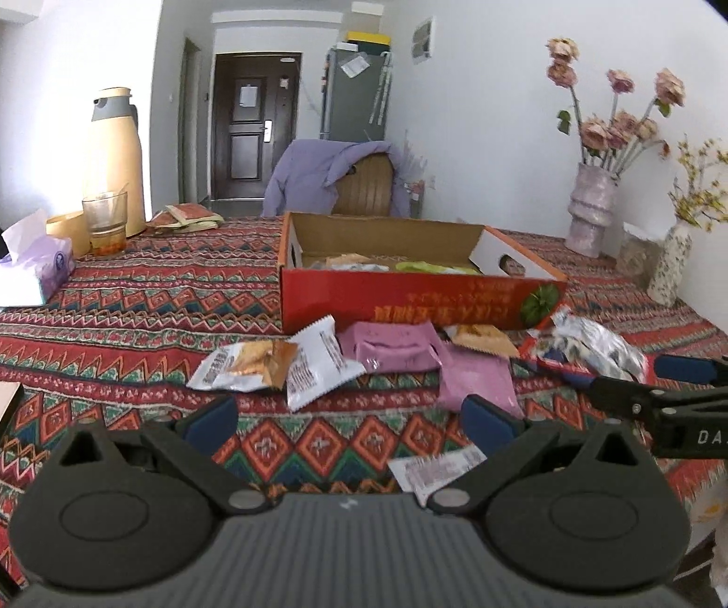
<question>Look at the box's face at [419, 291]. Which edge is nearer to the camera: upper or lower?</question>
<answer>upper</answer>
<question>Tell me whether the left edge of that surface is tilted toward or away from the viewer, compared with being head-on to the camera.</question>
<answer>toward</answer>
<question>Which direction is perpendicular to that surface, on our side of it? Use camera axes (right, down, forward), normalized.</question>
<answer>[0.17, 0.50, -0.85]</answer>
